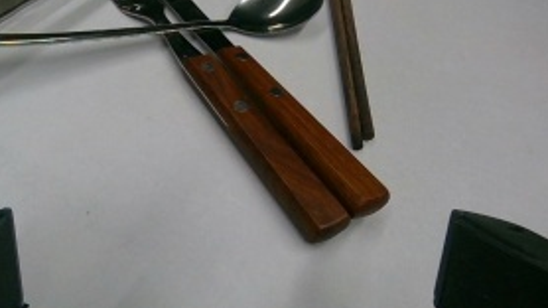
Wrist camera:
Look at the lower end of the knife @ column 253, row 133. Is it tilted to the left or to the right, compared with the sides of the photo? right
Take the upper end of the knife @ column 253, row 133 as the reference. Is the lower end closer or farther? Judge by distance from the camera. closer
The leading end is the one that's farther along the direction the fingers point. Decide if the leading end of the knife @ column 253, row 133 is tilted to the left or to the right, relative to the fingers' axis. left
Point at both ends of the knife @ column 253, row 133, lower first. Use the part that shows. column 333, row 236 and column 171, row 30
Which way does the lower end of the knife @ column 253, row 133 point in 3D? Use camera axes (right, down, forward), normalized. x=0.54, y=0.69, z=-0.48
